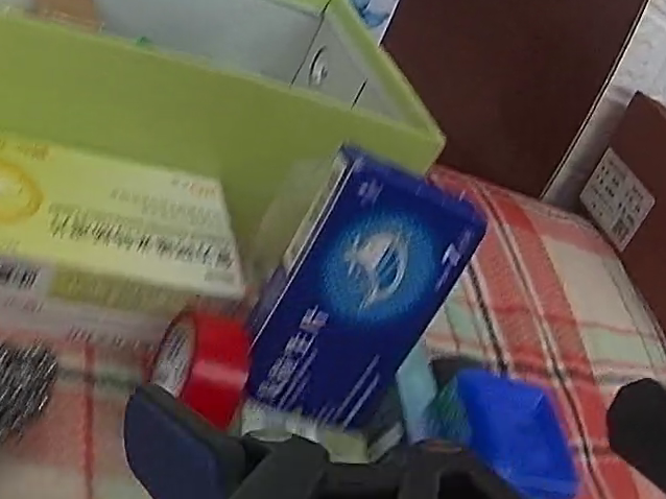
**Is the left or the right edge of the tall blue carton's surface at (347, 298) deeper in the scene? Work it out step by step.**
Normal (right, down, forward): [0.21, 0.47, -0.86]
Result: The right edge.

